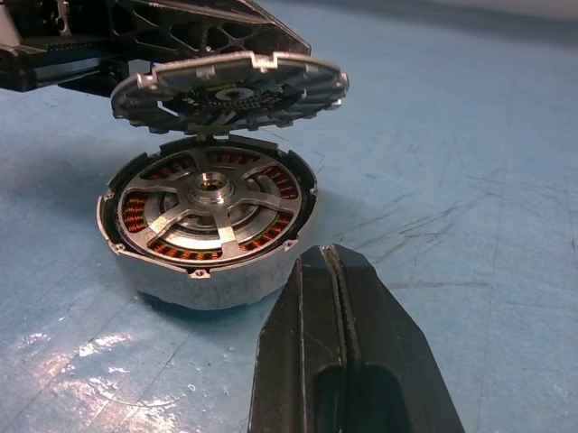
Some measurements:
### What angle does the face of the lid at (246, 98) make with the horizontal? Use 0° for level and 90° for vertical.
42°

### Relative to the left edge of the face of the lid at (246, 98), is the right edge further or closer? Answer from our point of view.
Further

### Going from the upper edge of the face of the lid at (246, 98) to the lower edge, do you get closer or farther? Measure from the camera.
Farther

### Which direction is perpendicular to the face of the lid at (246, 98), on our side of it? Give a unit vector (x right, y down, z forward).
x=0.10, y=0.99, z=0.05

